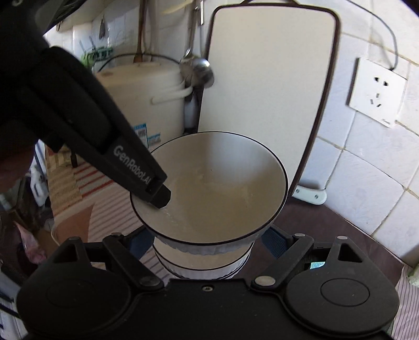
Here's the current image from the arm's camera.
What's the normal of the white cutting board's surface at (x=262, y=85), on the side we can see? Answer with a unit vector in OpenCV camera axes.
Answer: x=-0.71, y=0.26, z=-0.65
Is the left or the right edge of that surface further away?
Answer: the left edge
